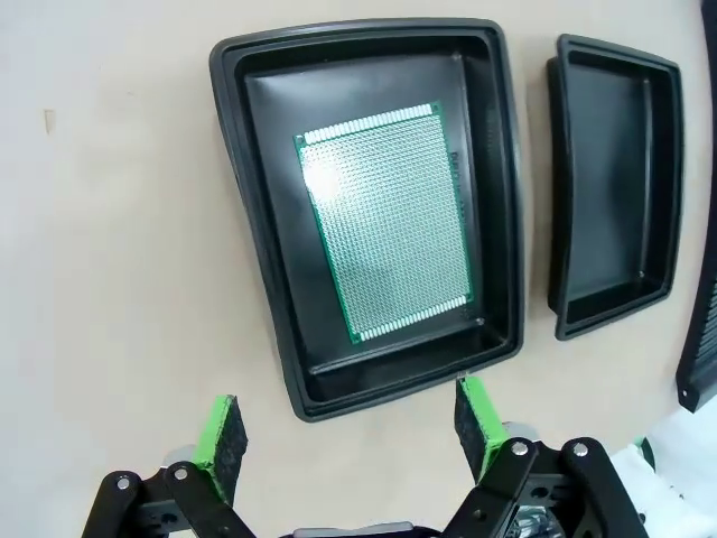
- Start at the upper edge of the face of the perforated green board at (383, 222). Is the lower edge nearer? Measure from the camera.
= no
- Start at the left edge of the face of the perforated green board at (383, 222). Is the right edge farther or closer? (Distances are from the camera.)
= farther
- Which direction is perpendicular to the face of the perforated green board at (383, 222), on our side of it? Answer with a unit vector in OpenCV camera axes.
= [0.26, 0.28, -0.92]
